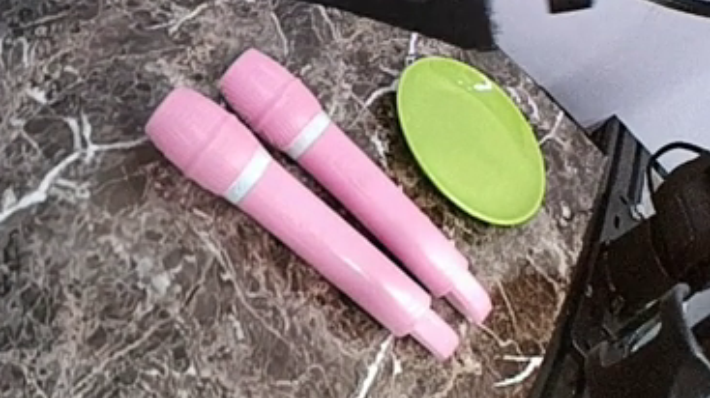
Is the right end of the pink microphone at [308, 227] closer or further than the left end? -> Further
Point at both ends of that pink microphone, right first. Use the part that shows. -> [453, 352] and [160, 105]
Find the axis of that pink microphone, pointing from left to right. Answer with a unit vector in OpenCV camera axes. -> x=0.74, y=0.62, z=0.26
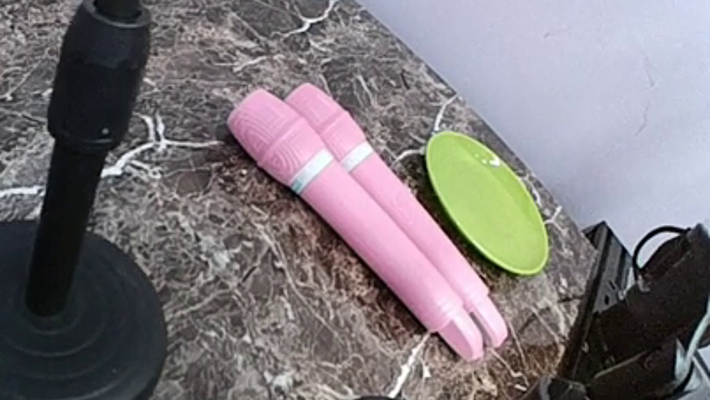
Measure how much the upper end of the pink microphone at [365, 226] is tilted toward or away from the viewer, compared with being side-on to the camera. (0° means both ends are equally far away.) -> Toward the viewer by 7°
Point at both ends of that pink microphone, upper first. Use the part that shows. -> [241, 104] and [481, 356]
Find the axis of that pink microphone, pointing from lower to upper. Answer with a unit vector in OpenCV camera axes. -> x=-0.70, y=-0.71, z=-0.07
